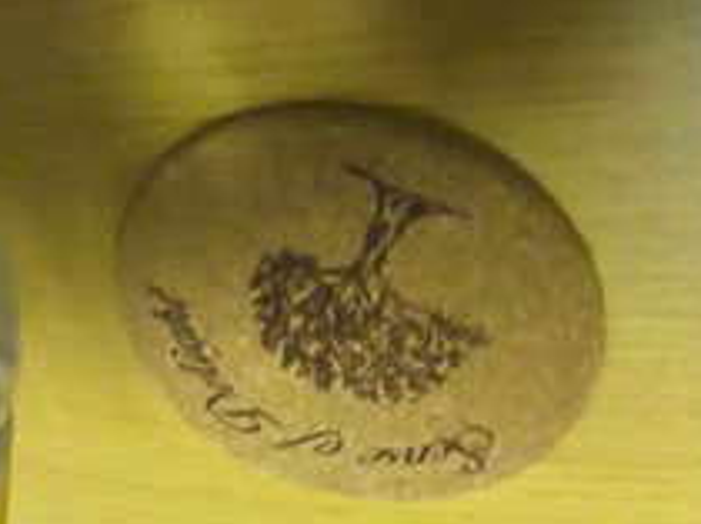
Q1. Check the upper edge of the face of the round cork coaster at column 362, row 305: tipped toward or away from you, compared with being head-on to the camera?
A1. Toward

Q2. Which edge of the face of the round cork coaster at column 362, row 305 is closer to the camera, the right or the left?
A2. Right

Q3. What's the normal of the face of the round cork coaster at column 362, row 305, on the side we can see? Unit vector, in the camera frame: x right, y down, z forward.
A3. [-0.30, 0.57, -0.77]

